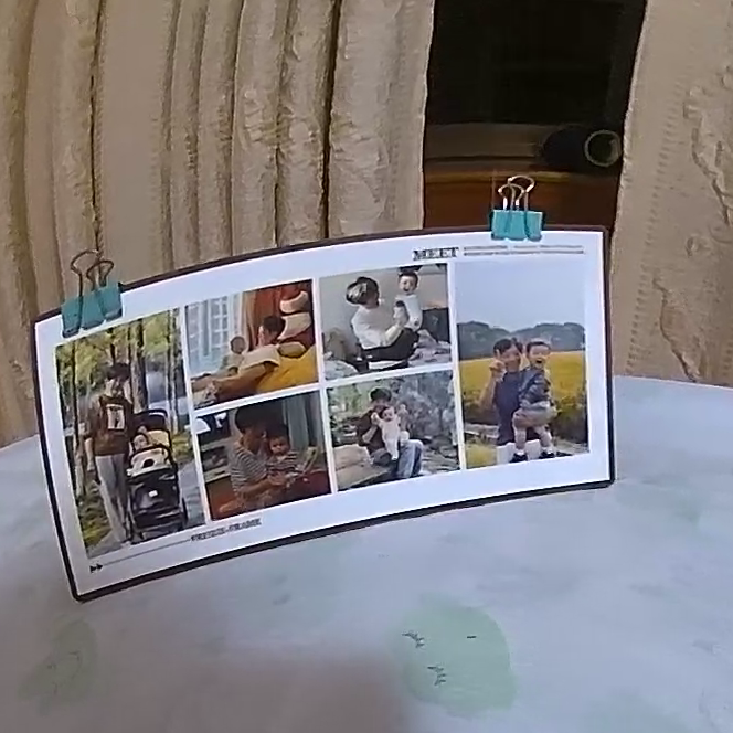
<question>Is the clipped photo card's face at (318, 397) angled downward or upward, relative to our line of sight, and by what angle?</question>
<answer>0°.</answer>
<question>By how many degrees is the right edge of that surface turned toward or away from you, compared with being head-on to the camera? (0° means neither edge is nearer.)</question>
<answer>Away by 1°.</answer>
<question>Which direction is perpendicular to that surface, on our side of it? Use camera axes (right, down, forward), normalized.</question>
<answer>[0.08, -0.04, -1.00]</answer>
